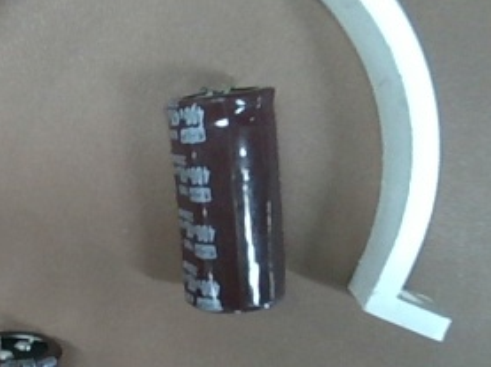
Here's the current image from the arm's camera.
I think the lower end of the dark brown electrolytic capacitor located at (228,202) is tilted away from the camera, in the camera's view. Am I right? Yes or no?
Yes.
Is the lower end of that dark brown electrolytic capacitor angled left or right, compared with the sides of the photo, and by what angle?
Right by 4 degrees.
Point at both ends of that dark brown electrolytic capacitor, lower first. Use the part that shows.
(236,311) and (219,89)
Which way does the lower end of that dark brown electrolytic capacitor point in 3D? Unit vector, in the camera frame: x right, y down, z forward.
[0.09, 0.99, 0.14]
